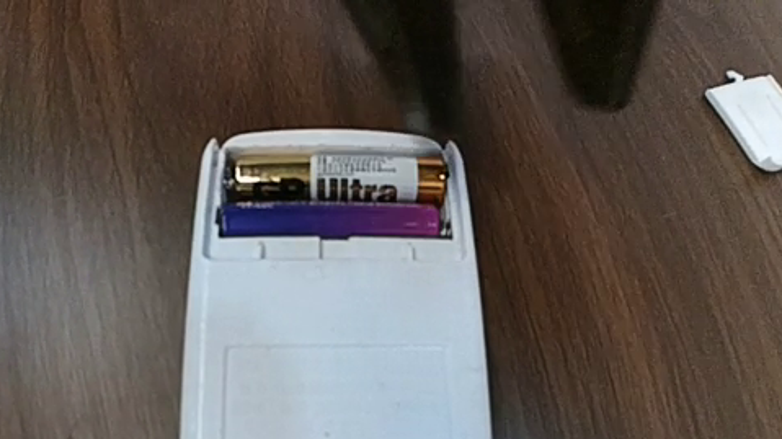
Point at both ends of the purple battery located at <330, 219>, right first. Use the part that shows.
<441, 221> and <219, 222>
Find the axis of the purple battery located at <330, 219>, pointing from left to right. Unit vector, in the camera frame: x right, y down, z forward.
x=0.99, y=0.01, z=0.14
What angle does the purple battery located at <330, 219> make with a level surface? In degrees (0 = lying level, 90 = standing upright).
1°
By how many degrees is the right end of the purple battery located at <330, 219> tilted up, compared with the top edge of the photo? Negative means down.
0
